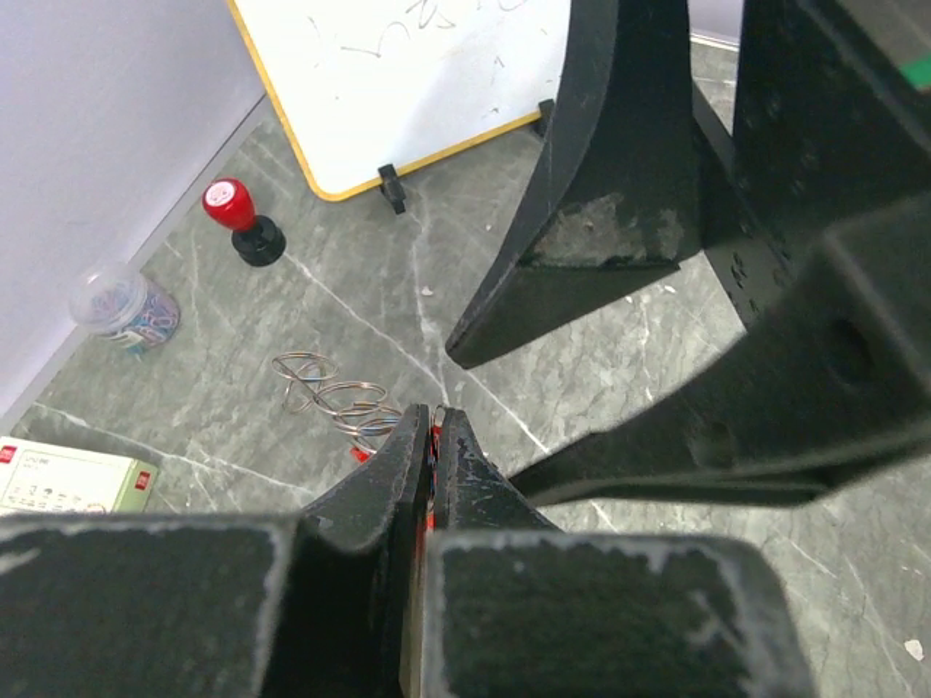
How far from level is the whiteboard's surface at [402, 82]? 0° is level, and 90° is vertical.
34°.
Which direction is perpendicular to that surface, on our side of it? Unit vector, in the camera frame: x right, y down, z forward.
x=0.11, y=0.12, z=-0.99
